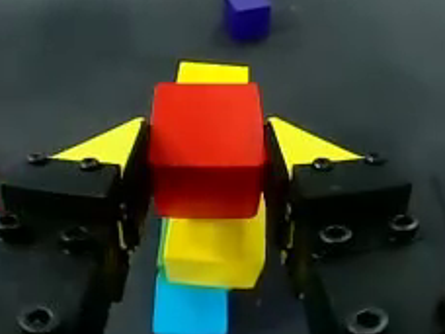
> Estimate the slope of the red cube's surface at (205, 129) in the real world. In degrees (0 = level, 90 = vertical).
2 degrees
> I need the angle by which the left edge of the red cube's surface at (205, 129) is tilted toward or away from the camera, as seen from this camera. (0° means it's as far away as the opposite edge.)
1 degree toward
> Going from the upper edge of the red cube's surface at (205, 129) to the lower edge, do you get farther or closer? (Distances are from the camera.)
closer
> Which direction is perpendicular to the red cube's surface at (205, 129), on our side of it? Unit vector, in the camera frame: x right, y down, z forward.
(0.04, -0.58, -0.82)
